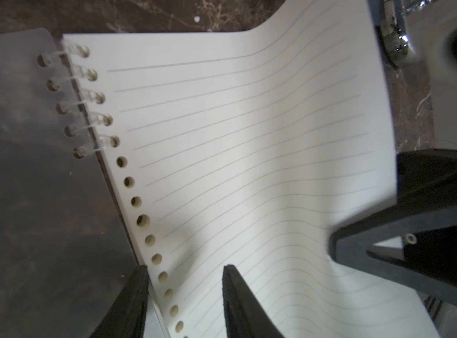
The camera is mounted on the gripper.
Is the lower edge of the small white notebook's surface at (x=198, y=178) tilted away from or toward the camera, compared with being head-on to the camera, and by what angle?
5° away.

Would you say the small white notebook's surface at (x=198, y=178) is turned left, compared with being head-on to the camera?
Nope.

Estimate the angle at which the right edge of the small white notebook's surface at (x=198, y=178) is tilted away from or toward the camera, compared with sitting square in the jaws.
20° away.

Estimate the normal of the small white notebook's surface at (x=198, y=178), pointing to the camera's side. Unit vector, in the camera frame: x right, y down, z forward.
[0.55, 0.04, -0.84]

